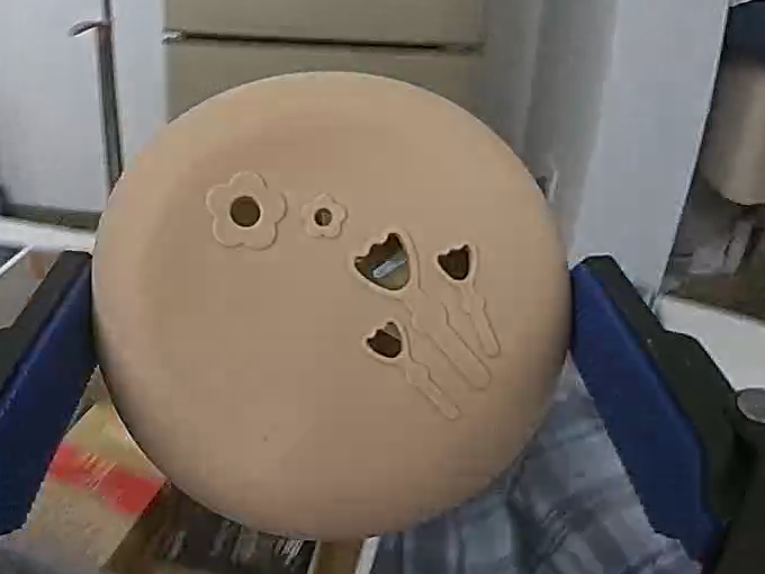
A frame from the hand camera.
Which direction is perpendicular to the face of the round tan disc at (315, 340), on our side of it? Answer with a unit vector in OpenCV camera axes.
(0.10, -0.13, -0.99)
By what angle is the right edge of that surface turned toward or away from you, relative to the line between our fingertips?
1° away from me.
